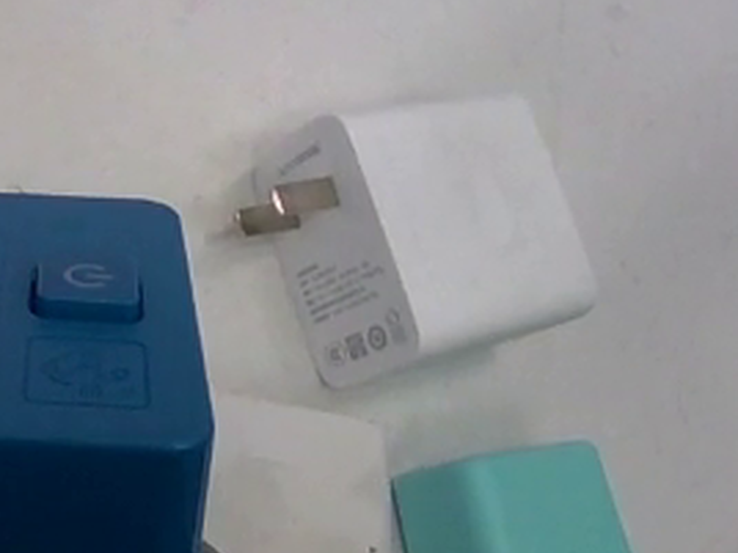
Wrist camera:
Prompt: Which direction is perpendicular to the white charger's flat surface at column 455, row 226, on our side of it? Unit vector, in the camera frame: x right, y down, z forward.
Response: (0.63, -0.32, -0.71)

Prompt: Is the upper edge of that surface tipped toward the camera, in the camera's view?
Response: No.

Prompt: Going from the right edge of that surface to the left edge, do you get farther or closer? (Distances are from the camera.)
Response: Closer.

